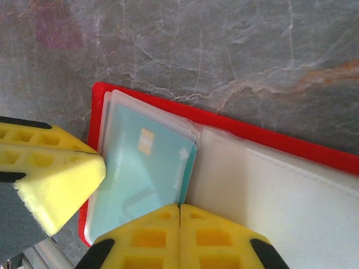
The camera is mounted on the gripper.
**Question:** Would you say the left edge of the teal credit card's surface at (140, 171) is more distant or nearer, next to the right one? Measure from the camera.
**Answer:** more distant

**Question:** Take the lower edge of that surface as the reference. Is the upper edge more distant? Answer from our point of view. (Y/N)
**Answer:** N

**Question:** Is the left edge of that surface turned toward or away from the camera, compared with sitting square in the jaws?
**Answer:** away

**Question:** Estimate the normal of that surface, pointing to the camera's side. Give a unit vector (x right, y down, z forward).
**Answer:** (-0.61, 0.09, -0.79)

